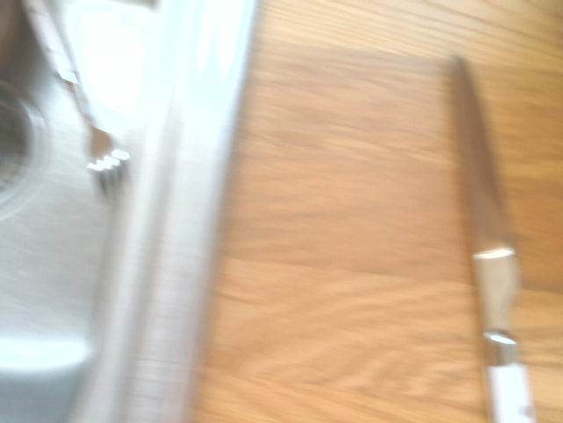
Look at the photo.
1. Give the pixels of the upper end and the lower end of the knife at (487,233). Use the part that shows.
(463,56) and (513,422)
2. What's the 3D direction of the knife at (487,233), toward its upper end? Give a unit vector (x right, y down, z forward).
[-0.10, -0.99, 0.07]
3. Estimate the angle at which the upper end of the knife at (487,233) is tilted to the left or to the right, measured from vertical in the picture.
to the left by 8°
